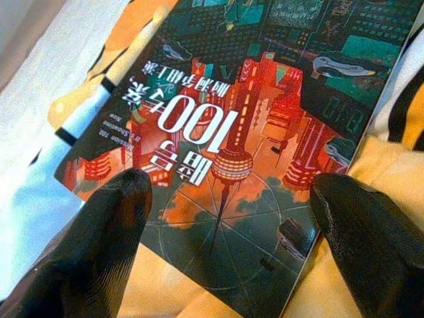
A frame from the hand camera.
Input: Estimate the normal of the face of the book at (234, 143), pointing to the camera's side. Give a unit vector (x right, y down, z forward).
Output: x=-0.30, y=-0.36, z=-0.88
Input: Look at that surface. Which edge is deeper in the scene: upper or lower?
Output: upper
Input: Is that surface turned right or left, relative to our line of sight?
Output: left
